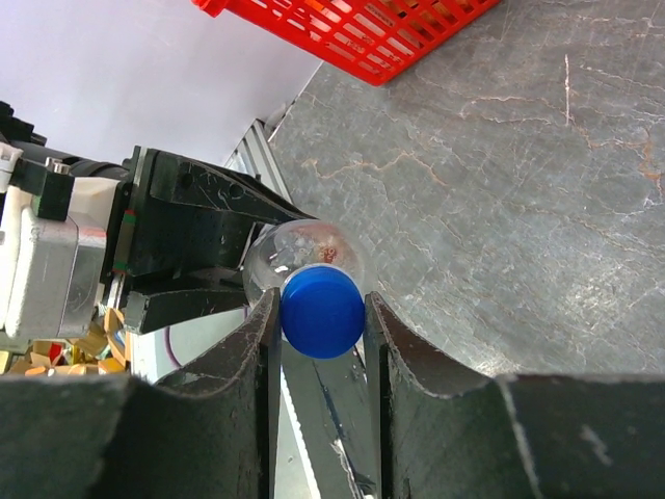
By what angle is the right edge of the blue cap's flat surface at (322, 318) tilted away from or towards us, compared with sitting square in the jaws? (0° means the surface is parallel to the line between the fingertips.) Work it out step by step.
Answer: Normal (right, down, forward): x=-0.01, y=0.09, z=-1.00
Line between the fingertips: x=1.00, y=-0.01, z=0.01
Result: 1° towards
